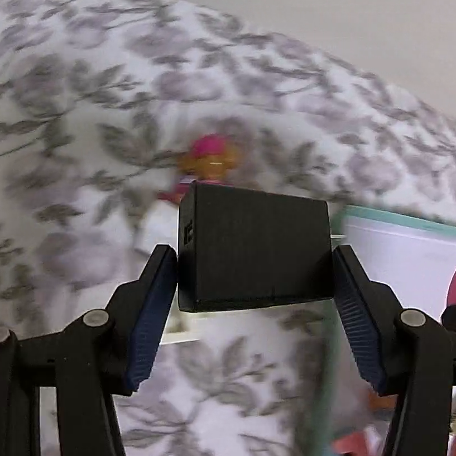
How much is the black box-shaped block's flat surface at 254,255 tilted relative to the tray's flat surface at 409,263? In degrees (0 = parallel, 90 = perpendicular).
11°.
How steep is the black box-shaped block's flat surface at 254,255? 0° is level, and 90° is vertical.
12°.
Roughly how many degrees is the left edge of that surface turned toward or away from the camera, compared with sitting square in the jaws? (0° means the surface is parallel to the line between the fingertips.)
Toward by 22°.
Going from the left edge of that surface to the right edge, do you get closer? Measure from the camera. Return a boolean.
False
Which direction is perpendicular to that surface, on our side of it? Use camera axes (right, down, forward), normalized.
(0.32, -0.15, -0.93)
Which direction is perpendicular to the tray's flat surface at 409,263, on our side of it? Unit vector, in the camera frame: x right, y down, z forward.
(0.21, -0.32, -0.93)
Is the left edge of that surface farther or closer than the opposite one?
Closer.
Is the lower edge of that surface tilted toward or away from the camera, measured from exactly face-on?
Toward.
